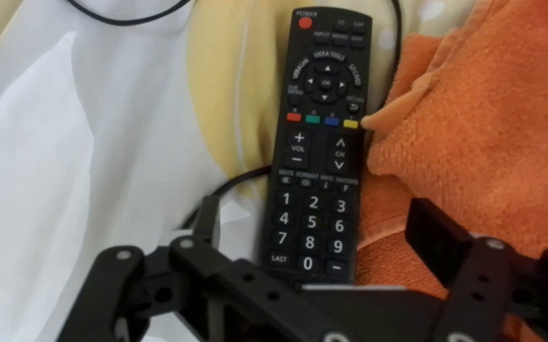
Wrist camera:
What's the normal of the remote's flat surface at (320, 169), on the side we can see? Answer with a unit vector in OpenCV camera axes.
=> x=0.03, y=-0.24, z=-0.97
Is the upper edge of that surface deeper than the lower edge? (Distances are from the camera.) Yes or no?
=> yes
